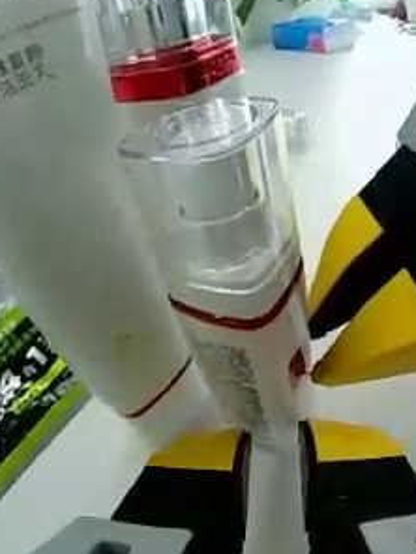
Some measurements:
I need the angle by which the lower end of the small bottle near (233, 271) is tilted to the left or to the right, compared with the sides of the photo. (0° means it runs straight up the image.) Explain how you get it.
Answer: Ends: lower (271, 439); upper (200, 102)
Result: 12° right
